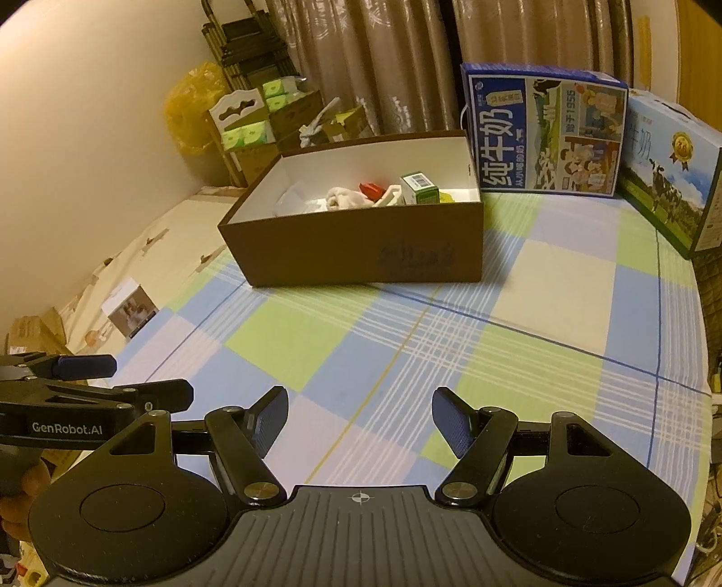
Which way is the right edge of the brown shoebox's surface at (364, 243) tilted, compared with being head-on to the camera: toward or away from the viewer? Toward the viewer
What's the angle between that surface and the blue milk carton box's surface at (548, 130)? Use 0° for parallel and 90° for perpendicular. 2°
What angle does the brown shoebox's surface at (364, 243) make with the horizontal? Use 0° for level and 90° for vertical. 89°
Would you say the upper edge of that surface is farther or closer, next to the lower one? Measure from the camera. Closer
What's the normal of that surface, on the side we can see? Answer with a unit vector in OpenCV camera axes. [-0.18, 0.73, -0.66]
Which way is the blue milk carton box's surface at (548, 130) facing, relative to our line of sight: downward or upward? Downward
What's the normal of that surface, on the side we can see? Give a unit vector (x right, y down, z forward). [-0.21, 0.73, -0.65]
